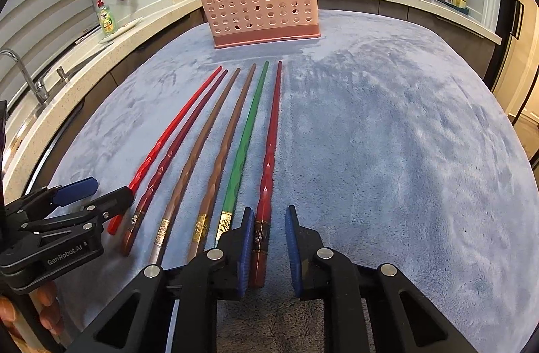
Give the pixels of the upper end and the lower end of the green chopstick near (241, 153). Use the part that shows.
(267, 61) and (220, 246)

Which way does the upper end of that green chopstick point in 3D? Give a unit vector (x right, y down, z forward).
(0.12, -0.84, 0.53)

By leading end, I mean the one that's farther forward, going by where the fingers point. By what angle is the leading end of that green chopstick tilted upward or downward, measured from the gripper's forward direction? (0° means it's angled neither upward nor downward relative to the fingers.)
39 degrees up

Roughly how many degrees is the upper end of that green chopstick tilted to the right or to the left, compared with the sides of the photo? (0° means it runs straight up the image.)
14 degrees right

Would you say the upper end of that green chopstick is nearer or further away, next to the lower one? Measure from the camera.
further away

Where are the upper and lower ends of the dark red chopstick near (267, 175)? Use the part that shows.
(280, 61) and (255, 289)

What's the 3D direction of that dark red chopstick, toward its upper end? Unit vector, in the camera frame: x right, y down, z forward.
(0.09, -0.84, 0.53)

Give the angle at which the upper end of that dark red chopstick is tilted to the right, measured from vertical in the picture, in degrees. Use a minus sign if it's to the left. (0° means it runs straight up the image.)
6

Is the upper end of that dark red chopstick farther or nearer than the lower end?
farther

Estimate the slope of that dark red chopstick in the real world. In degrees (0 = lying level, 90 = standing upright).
0 degrees

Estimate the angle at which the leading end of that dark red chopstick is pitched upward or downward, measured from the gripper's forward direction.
39 degrees up

